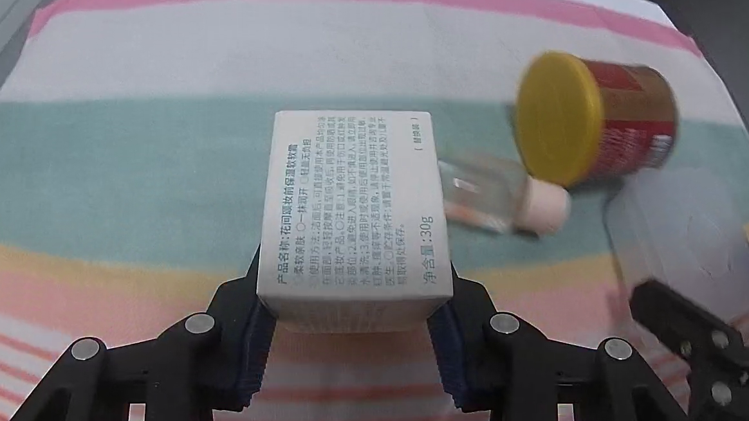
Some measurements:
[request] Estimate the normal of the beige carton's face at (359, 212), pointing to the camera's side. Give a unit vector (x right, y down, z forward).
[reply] (0.10, -0.46, -0.88)
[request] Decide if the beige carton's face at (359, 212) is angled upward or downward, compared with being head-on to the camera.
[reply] Upward.
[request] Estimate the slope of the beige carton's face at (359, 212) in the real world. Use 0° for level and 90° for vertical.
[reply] 2 degrees.
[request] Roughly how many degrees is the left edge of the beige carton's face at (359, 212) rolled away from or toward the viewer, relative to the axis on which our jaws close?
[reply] 2 degrees toward the viewer.
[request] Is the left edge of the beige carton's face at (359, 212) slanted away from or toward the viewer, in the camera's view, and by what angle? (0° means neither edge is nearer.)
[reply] 5 degrees toward the viewer.
